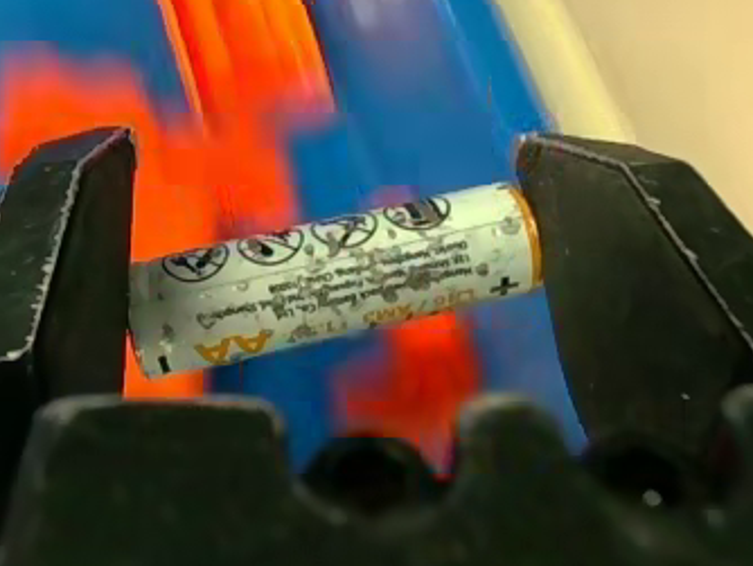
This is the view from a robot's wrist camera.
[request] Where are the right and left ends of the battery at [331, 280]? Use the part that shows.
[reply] [536, 229] and [130, 330]
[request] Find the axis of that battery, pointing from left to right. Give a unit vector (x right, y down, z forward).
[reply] (0.96, -0.25, 0.16)
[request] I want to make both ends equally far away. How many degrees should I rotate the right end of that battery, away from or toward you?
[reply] turn it toward me by 7 deg
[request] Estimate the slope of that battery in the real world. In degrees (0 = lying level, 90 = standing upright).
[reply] 10 deg
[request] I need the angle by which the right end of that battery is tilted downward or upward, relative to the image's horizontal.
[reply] upward by 14 deg
